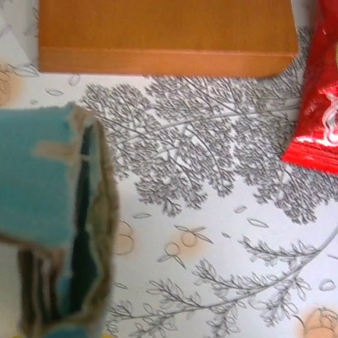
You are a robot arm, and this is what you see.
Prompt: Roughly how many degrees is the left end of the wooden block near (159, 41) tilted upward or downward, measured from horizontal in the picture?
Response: 0°.

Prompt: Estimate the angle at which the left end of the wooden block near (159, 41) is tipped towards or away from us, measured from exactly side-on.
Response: 18° towards.

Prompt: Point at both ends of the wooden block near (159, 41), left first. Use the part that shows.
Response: (39, 41) and (300, 42)

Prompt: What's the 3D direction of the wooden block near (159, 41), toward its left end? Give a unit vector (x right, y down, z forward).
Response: [-0.95, -0.02, -0.32]

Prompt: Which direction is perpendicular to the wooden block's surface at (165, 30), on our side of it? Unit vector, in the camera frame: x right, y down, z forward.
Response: [0.31, -0.34, -0.89]

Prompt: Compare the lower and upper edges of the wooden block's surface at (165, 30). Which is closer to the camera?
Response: Lower.

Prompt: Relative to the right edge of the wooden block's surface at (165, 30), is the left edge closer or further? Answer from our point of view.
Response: Closer.

